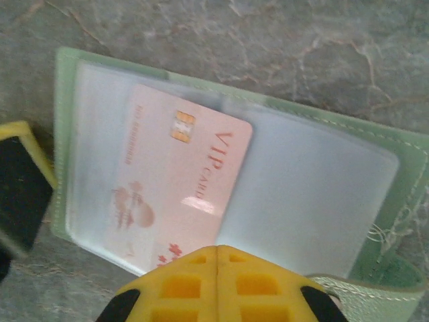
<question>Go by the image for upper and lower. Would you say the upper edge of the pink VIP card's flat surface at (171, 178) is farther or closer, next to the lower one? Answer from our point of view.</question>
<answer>Closer.</answer>
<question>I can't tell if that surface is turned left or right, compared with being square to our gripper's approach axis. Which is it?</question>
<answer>Left.</answer>
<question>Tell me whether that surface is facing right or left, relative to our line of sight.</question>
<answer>Left.</answer>
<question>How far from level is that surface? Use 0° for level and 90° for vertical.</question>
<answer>1 degree.</answer>
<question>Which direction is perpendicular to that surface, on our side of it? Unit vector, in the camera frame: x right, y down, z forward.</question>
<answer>[-0.37, 0.18, -0.91]</answer>
